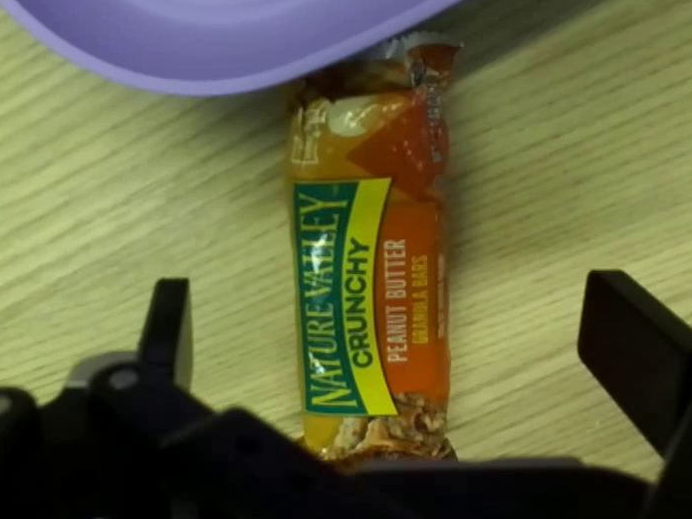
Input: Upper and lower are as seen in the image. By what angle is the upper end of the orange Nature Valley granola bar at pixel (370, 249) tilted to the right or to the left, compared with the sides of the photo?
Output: 2° left
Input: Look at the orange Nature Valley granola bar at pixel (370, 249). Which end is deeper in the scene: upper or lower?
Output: lower
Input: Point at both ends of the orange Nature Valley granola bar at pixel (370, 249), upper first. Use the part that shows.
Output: (363, 36) and (377, 466)
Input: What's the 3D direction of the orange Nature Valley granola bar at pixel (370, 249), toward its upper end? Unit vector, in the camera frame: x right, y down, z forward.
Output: x=-0.04, y=-0.95, z=-0.31
